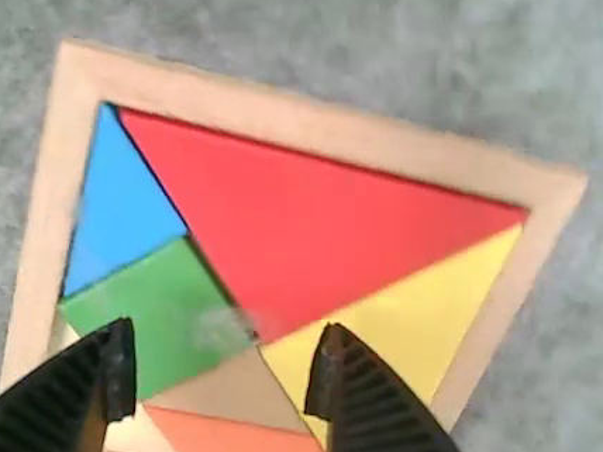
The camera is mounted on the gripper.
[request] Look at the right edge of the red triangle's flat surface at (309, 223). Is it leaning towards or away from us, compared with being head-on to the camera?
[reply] Away.
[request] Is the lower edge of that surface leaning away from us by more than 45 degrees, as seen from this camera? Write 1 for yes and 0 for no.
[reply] 0
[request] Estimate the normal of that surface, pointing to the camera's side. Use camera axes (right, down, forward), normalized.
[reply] [0.25, 0.37, -0.89]
